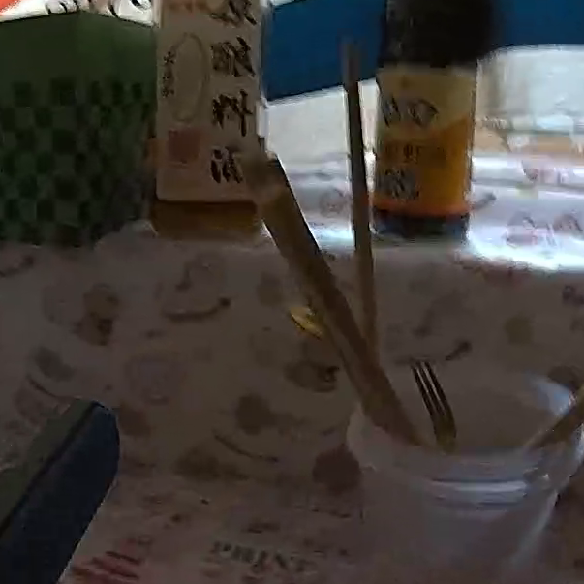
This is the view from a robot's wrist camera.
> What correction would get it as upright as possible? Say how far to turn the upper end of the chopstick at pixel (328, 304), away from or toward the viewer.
Turn it 31 deg away from the viewer
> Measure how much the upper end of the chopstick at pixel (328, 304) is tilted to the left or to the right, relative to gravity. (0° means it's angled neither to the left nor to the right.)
24 deg left
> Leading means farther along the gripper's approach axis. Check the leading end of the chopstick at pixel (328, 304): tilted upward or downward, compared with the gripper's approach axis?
Down
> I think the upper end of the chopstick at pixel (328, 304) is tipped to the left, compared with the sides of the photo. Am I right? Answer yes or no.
Yes
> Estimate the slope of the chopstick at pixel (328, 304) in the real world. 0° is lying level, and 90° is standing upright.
53 deg
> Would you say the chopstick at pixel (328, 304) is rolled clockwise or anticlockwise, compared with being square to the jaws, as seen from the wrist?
Anticlockwise
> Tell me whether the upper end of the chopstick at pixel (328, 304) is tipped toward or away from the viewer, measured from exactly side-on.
Toward
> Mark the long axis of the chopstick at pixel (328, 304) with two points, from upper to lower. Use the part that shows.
(251, 156) and (408, 450)
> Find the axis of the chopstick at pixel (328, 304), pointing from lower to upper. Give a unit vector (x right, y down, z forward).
(-0.38, -0.67, -0.64)
